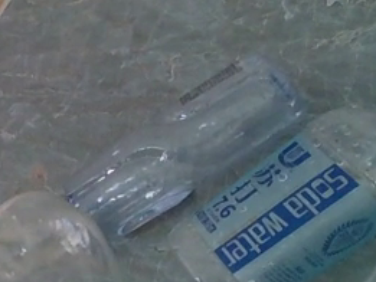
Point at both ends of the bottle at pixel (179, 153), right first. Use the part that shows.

(285, 75) and (85, 222)

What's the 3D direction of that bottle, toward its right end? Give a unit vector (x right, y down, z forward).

x=0.78, y=-0.62, z=-0.13

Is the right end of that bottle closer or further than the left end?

closer

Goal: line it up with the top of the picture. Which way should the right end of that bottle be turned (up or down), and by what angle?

turn it 36° down

